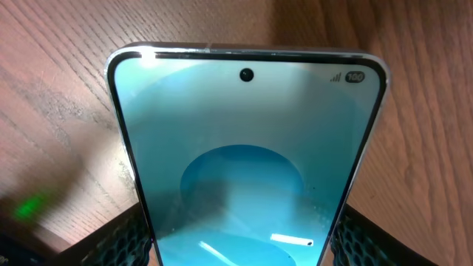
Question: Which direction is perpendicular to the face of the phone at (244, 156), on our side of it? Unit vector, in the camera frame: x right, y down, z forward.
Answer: x=-0.05, y=0.50, z=-0.87

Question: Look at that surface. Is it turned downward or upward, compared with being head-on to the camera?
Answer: downward

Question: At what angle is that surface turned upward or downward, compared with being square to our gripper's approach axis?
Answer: 4 degrees downward

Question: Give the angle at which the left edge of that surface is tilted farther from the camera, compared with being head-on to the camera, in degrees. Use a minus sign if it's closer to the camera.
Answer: 1

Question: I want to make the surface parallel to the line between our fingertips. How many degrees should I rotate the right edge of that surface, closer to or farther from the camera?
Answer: turn it 2 degrees farther from the camera

